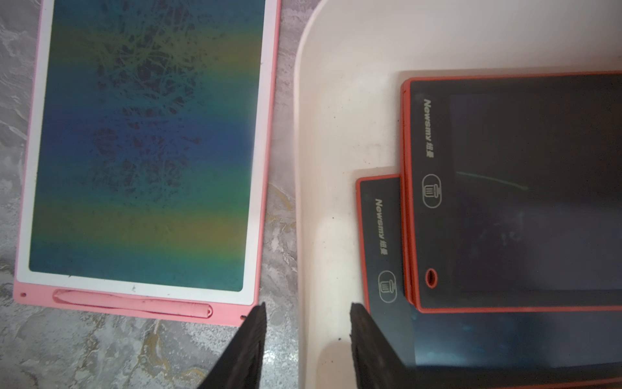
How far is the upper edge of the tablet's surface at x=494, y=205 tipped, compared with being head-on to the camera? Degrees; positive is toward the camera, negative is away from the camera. 2
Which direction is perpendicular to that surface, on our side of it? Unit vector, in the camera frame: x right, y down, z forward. (-0.01, -0.01, -1.00)
